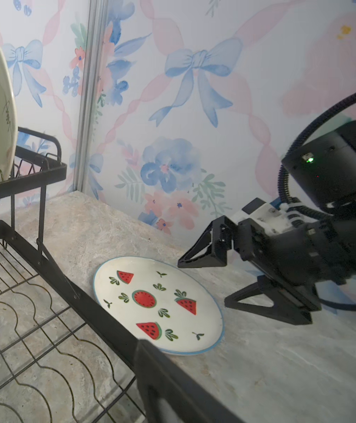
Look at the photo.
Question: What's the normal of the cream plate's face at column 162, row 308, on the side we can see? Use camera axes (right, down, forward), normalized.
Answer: (0.24, -0.88, -0.41)

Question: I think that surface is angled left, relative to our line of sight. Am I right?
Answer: Nope

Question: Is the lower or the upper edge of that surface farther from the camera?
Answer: The upper edge

